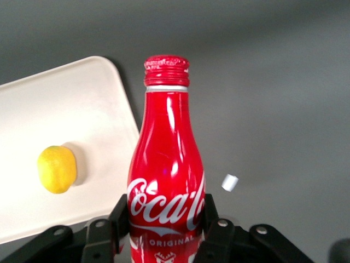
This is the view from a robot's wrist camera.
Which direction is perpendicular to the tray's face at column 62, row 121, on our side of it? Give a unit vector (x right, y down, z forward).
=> (-0.01, 0.22, -0.98)
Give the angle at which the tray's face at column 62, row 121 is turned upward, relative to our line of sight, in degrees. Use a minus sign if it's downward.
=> -12
